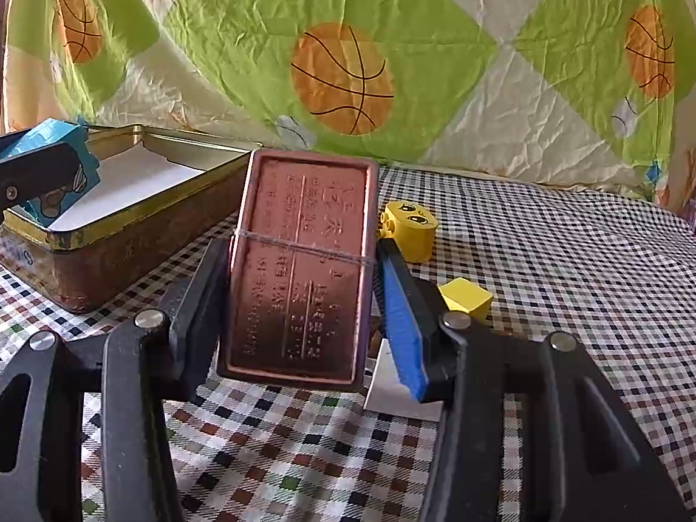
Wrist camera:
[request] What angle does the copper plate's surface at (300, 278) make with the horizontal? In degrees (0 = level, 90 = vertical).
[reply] 49°
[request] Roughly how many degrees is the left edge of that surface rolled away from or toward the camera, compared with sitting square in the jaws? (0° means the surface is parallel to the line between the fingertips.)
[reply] 1° away from the camera
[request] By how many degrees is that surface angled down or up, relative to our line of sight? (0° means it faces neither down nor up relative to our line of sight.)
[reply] 8° up
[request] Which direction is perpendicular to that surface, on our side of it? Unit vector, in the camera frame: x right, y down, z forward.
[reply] (0.11, -0.18, -0.98)
